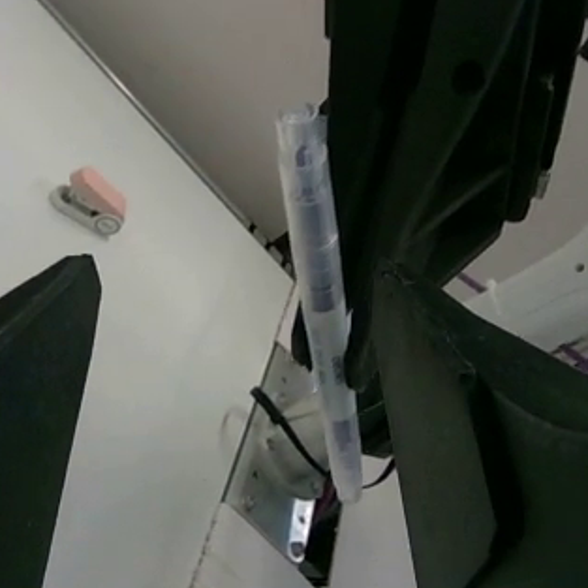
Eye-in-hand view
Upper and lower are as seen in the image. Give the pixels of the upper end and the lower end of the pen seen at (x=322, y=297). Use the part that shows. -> (x=296, y=108) and (x=350, y=502)
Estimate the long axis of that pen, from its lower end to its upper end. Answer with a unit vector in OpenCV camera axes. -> [-0.12, -0.69, -0.71]
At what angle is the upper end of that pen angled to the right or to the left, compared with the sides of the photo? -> To the left by 8 degrees.
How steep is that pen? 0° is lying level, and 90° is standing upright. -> 35 degrees.
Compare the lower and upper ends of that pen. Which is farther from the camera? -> The lower end.
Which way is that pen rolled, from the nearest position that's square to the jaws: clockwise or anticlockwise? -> Anticlockwise.
